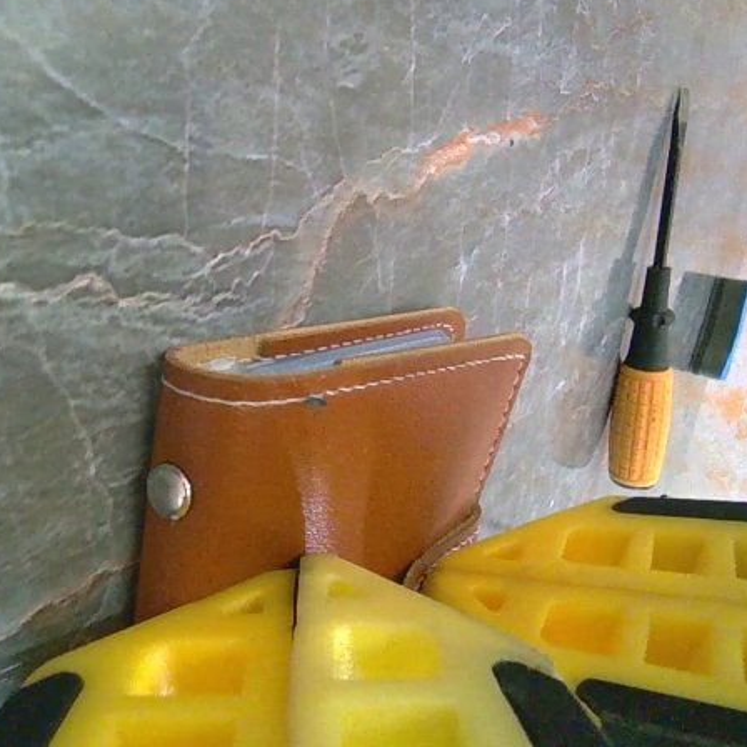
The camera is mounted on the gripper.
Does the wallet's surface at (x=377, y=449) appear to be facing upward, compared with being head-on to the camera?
No.
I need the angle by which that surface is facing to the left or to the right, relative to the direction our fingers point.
Right by 45 deg.
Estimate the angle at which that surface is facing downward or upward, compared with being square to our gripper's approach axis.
Down by 1 deg.
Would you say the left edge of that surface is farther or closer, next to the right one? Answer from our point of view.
Closer.
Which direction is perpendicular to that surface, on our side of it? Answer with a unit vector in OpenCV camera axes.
(0.77, 0.33, -0.55)
